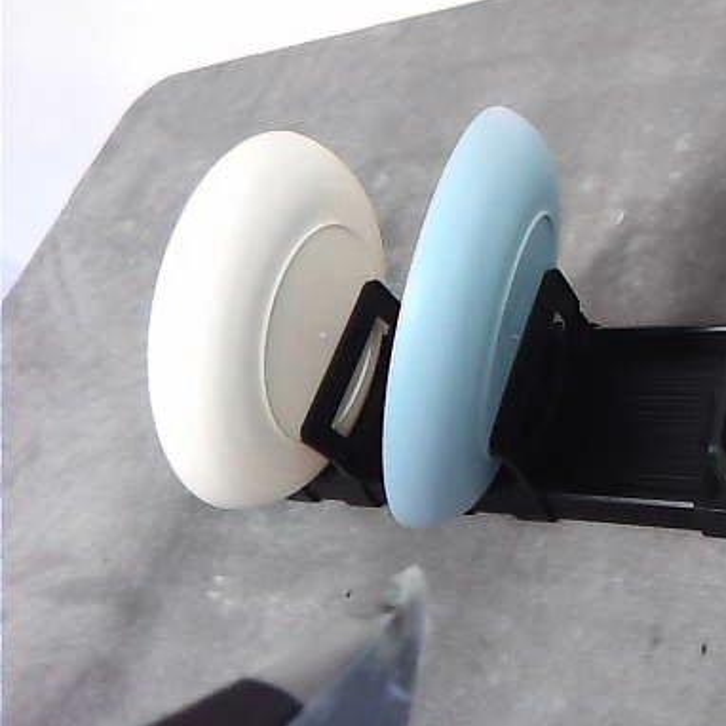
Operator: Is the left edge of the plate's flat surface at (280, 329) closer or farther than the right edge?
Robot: closer
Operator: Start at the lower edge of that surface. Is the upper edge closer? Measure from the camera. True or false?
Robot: true
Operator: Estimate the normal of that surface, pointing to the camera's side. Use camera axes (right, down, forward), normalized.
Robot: (0.88, 0.19, -0.43)
